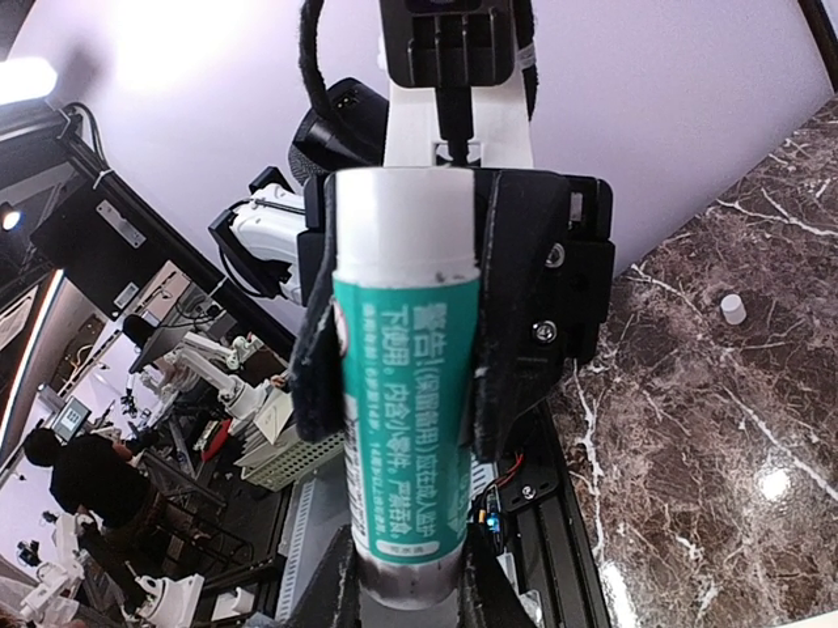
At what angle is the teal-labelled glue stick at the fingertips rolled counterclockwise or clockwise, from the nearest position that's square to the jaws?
0 deg.
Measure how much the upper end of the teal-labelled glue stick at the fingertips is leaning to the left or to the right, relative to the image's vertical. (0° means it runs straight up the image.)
0 deg.
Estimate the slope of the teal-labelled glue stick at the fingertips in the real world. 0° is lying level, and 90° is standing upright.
46 deg.
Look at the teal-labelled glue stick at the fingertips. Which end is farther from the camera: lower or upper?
Lower.
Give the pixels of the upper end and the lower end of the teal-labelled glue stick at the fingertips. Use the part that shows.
(406, 168) and (406, 609)
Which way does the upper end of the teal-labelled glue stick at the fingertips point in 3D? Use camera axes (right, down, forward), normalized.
(0.01, -0.97, -0.23)
